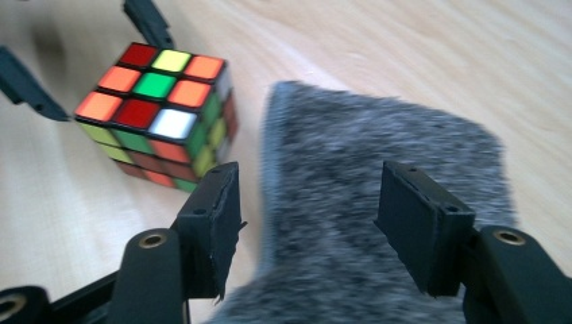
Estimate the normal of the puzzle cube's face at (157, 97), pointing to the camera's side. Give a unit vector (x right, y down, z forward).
[0.02, -0.48, -0.88]
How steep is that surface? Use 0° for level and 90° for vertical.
2°.
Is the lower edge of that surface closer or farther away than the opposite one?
Closer.
